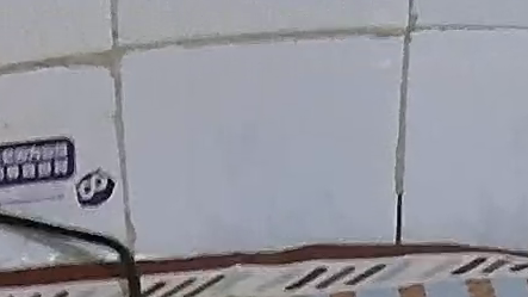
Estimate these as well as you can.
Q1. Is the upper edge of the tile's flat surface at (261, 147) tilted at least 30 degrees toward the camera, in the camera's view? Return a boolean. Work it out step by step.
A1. Normal (right, down, forward): (-0.01, 0.24, -0.97)
Result: False

